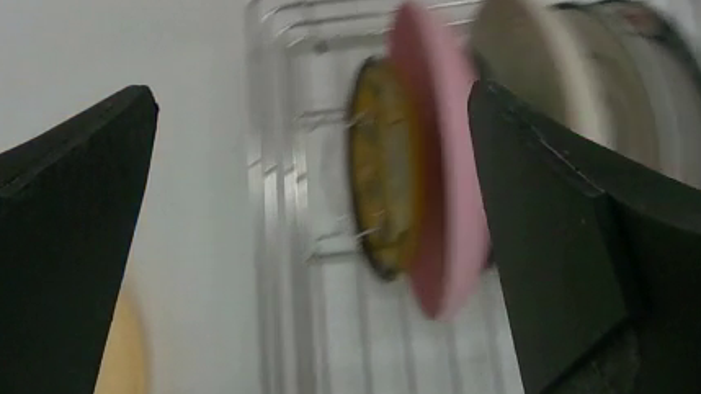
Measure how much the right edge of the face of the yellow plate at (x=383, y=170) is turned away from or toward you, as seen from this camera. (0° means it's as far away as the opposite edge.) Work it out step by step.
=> Normal (right, down, forward): x=-0.95, y=0.11, z=-0.28
Result: 71 degrees toward me
